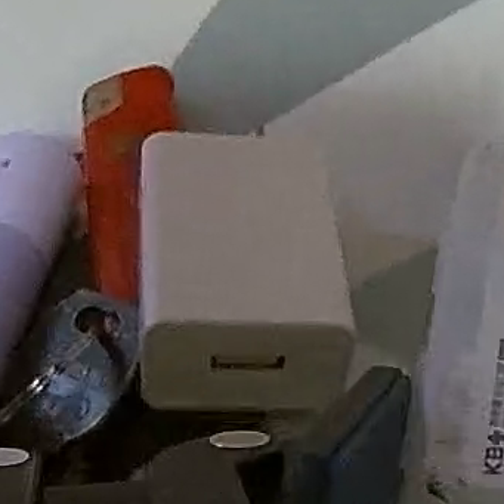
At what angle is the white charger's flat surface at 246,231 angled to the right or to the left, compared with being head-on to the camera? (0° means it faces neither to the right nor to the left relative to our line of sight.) to the right by 5°
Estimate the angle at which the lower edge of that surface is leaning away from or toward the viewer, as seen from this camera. toward the viewer by 41°
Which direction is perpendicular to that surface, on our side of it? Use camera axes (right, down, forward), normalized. [0.07, -0.64, -0.77]
